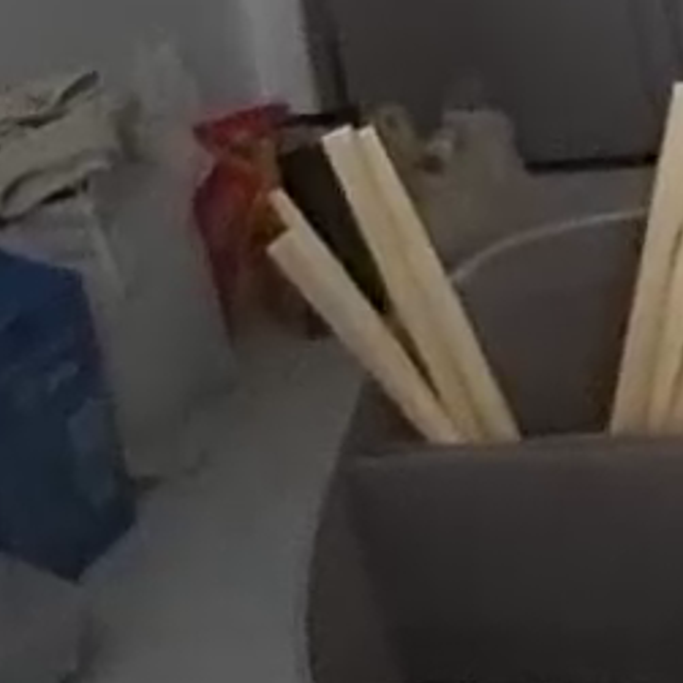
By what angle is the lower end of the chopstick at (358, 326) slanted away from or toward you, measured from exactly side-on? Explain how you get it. Ends: lower (451, 445); upper (266, 207)
Axis, upper to lower (right, down, forward): x=0.61, y=0.79, z=0.04
Result: Away by 2 degrees.
